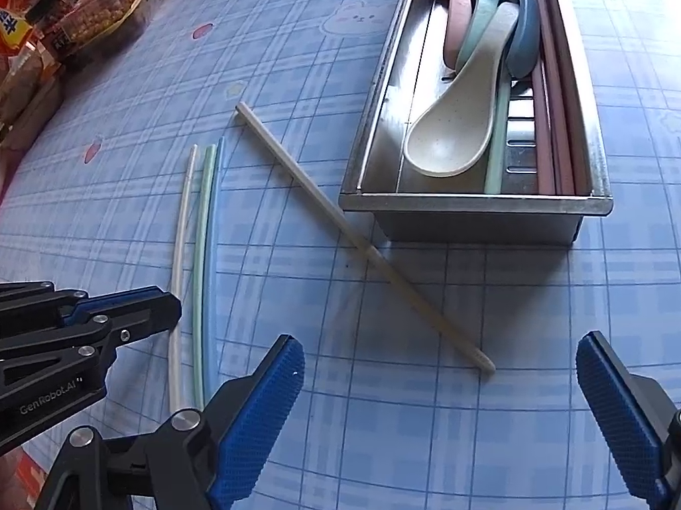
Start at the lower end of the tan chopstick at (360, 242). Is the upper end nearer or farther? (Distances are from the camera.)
farther

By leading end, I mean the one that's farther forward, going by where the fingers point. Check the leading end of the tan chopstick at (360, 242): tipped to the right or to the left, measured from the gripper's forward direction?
to the left

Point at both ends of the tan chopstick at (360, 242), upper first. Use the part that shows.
(237, 104) and (492, 373)

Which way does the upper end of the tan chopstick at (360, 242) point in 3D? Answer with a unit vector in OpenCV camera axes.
[-0.57, -0.64, 0.52]

